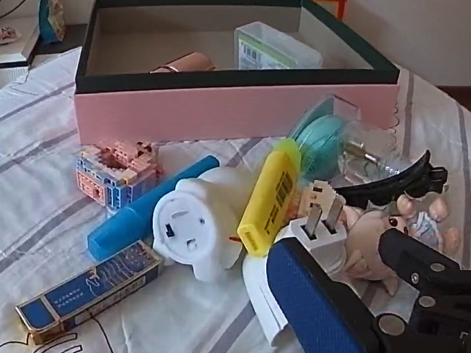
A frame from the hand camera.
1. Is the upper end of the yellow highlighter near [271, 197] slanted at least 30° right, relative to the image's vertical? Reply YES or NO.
NO
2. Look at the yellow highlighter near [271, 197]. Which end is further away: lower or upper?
upper
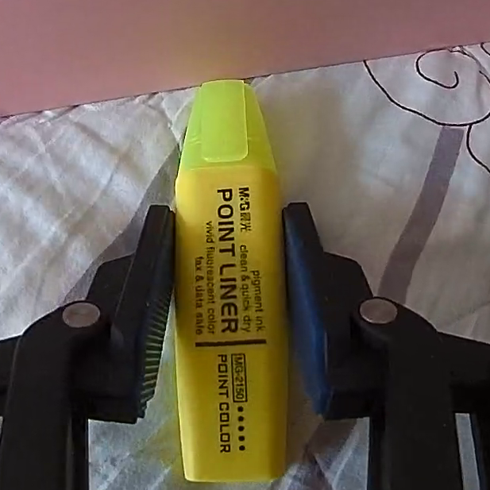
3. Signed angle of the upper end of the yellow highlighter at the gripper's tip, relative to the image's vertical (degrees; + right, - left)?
-1
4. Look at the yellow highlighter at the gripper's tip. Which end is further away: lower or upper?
upper
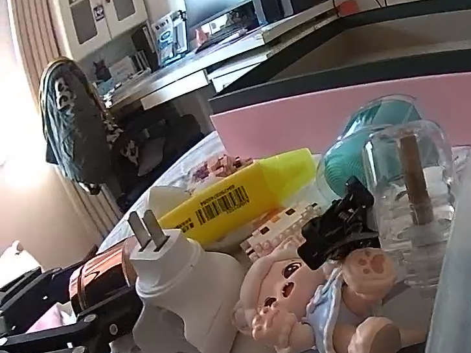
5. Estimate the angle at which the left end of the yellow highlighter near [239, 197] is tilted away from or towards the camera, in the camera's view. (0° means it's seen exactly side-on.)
towards by 5°
